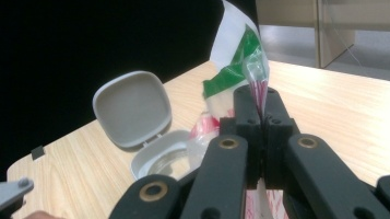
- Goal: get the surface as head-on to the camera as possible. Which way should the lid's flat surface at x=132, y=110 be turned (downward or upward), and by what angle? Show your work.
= Normal (right, down, forward): x=0.57, y=0.28, z=-0.77
Result: Turn it up by 18°
